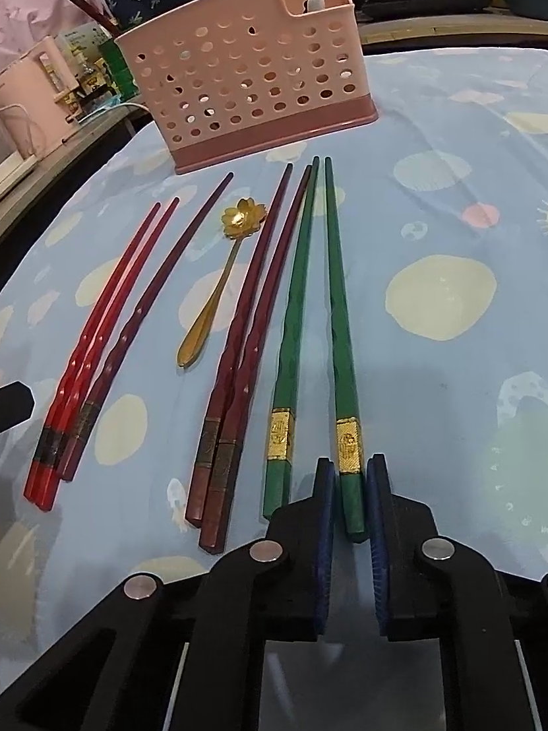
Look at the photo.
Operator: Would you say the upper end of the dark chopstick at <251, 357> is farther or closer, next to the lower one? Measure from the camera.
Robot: Farther.
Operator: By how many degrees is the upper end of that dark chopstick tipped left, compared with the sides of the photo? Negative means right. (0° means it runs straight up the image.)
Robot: -14
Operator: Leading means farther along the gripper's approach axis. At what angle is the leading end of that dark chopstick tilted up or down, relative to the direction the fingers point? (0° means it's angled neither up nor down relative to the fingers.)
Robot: Up by 40°.
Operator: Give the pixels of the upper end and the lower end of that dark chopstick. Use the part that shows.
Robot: <309, 164> and <209, 553>
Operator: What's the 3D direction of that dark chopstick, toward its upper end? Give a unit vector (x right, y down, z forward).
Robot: [0.17, -0.81, 0.56]
